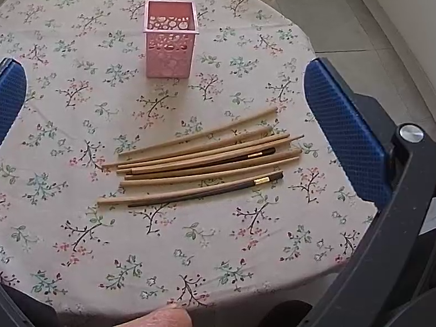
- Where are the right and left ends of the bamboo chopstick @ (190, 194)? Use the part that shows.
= (282, 174) and (97, 203)
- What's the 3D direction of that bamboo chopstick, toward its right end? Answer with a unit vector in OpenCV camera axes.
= x=0.95, y=-0.16, z=0.27
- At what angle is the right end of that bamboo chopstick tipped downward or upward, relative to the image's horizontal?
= 9 degrees upward.
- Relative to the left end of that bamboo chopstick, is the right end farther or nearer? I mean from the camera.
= Farther.
